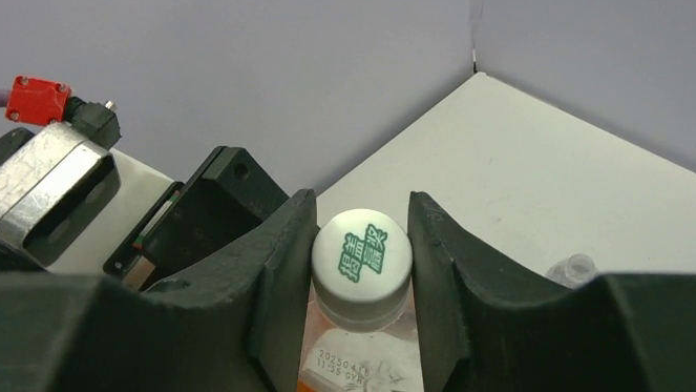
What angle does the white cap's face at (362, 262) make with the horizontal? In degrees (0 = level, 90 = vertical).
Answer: 11 deg
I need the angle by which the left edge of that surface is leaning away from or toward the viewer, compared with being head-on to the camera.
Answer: 2 deg away
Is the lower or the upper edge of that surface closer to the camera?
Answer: Lower
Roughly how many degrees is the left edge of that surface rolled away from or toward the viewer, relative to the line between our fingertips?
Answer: 1 deg away
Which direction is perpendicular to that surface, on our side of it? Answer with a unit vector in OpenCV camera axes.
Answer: [-0.06, -0.57, -0.82]
